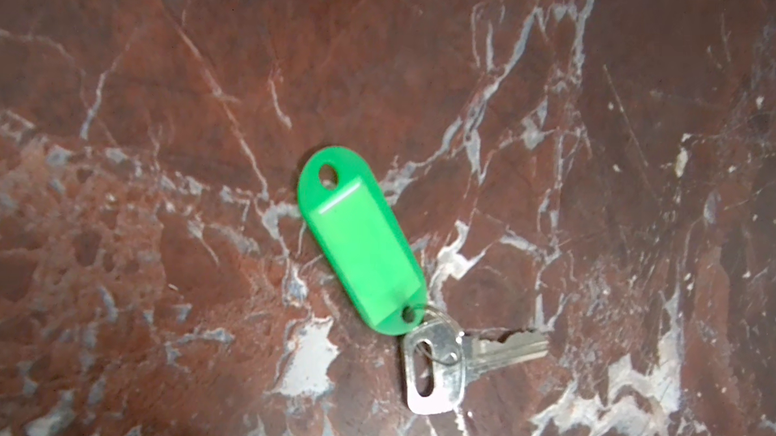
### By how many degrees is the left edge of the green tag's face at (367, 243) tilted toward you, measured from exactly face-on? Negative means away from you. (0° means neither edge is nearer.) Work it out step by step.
Normal (right, down, forward): (0.52, -0.24, -0.82)
Result: 30

